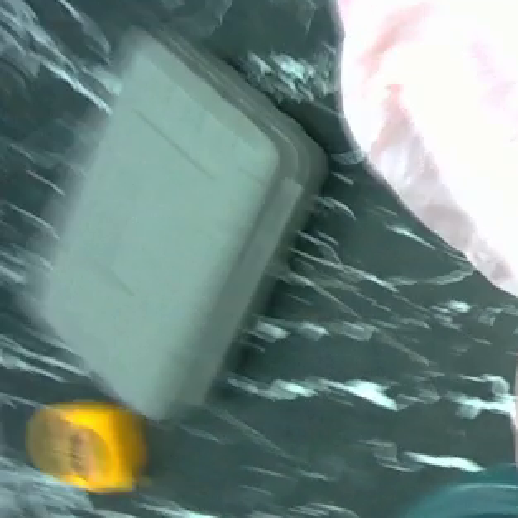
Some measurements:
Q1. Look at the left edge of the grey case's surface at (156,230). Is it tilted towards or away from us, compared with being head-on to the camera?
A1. Away from us.

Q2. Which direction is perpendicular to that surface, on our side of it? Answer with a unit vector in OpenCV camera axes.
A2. (-0.73, 0.05, -0.68)

